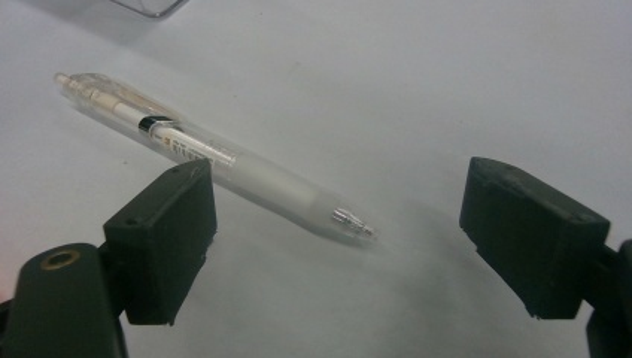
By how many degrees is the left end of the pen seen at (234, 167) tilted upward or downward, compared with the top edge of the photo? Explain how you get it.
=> Ends: left (57, 73); right (374, 240)
Result: 28 degrees upward
